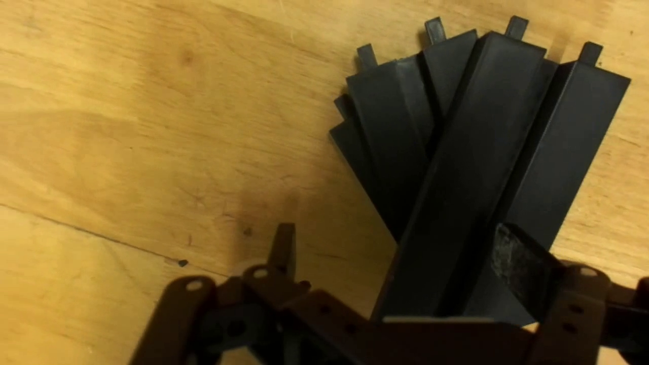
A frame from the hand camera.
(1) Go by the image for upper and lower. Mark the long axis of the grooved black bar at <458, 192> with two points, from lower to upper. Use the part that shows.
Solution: <399, 331> and <523, 39>
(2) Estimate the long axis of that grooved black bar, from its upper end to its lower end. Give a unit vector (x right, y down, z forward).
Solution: (-0.32, 0.93, 0.19)
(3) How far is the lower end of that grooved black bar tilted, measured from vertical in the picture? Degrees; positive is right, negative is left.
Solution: -23
